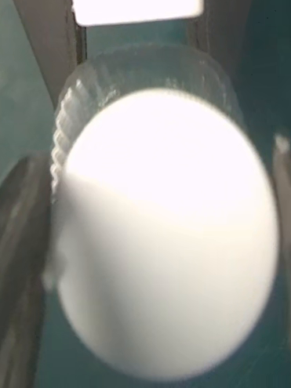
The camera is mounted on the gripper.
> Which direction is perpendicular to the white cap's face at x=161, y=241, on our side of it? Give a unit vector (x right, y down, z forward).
(-0.02, 0.39, -0.92)
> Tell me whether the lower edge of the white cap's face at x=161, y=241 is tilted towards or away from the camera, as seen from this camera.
Away.
